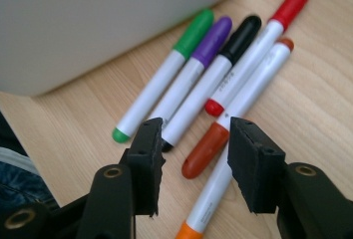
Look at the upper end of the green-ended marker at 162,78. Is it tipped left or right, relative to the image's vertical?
right
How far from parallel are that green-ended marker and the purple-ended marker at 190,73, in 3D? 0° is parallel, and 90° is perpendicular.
1°
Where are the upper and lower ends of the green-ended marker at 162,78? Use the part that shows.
211,11 and 116,141
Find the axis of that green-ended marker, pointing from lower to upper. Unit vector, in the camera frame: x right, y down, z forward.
(0.58, -0.81, 0.04)
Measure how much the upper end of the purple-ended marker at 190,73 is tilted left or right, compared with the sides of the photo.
35° right
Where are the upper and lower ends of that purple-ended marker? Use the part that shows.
229,18 and 155,122
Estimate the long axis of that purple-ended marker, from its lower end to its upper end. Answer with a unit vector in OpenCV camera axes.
(0.57, -0.82, 0.04)
